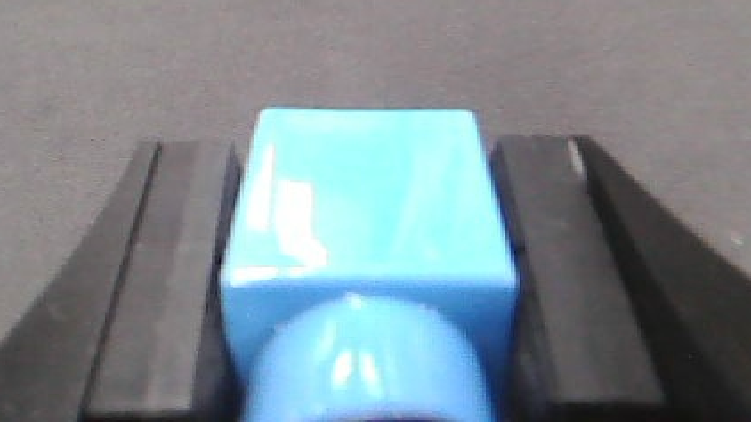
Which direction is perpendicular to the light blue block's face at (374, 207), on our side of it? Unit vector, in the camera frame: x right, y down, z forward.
(0.02, -0.68, -0.73)

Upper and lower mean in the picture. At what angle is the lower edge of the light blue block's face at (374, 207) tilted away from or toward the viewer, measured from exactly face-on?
toward by 43°

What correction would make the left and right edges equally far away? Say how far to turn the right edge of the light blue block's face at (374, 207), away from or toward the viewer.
turn it toward the viewer by 1°

